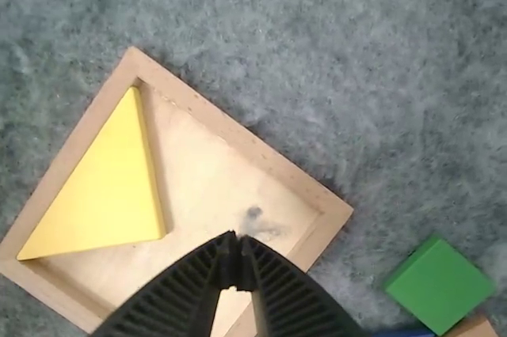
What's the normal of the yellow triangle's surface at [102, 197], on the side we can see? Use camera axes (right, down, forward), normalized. x=-0.04, y=0.05, z=-1.00
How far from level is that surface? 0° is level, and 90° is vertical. 3°
